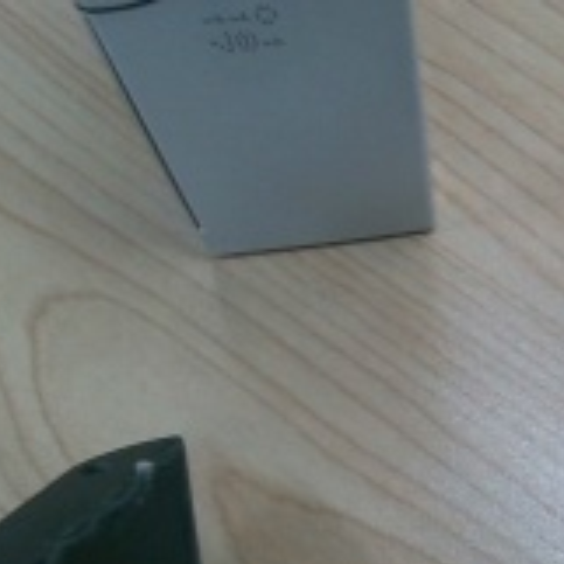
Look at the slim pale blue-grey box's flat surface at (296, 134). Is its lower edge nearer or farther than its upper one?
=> farther
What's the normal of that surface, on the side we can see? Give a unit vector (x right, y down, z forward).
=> [0.02, 0.79, -0.61]
